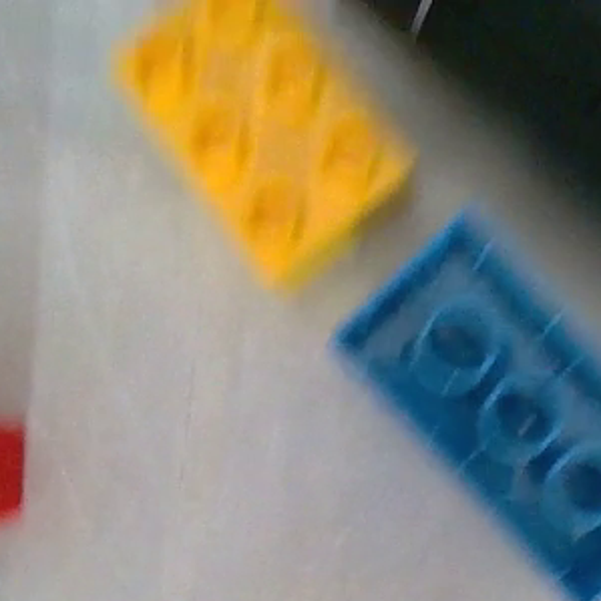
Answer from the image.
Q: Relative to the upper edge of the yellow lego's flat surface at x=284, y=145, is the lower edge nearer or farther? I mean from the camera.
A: Nearer
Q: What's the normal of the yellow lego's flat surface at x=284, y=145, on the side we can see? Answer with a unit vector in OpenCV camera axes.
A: [-0.15, -0.09, -0.98]
